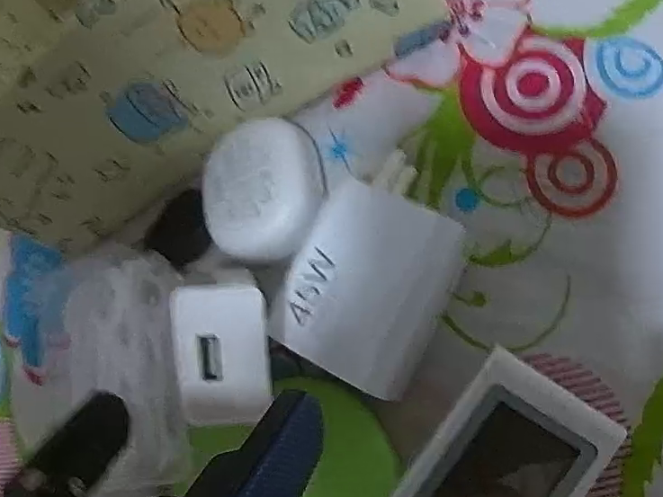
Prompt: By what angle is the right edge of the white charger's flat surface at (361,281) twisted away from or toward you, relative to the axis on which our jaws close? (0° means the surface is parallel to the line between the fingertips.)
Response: toward by 4°

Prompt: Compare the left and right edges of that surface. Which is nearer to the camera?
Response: right

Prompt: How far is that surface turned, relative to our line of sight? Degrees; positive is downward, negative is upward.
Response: -14

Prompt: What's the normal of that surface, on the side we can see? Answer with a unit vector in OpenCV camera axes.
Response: (-0.37, -0.29, -0.88)

